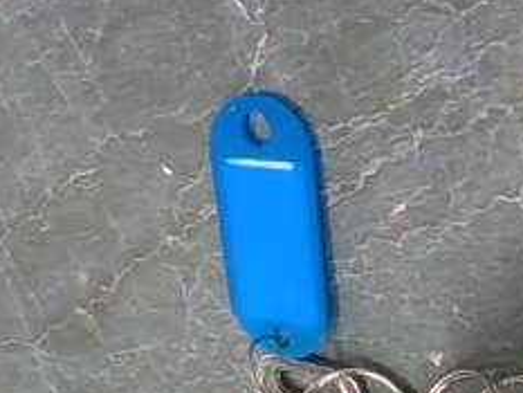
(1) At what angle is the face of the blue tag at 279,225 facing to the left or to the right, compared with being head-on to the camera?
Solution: left by 35 deg
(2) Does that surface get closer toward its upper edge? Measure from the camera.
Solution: yes
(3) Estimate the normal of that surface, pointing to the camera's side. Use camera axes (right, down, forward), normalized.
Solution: x=-0.56, y=0.26, z=-0.79
